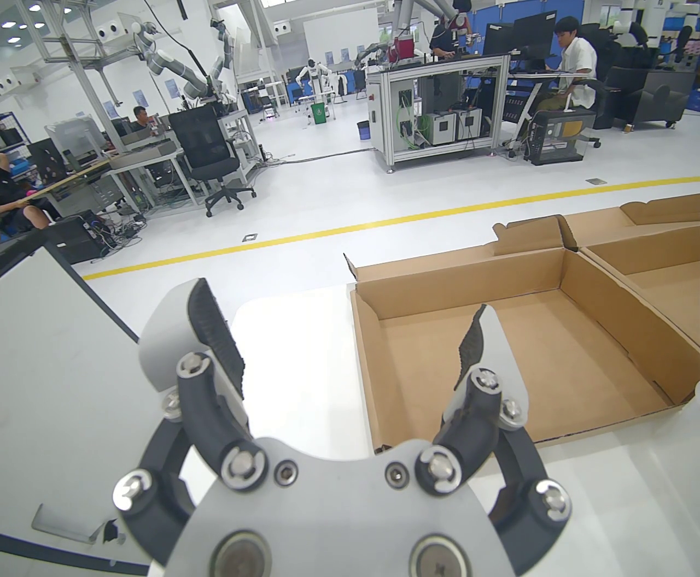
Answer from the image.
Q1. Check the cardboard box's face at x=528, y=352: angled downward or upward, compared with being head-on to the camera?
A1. Upward.

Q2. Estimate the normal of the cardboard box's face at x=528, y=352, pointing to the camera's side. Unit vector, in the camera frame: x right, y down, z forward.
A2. [-0.15, -0.77, -0.62]

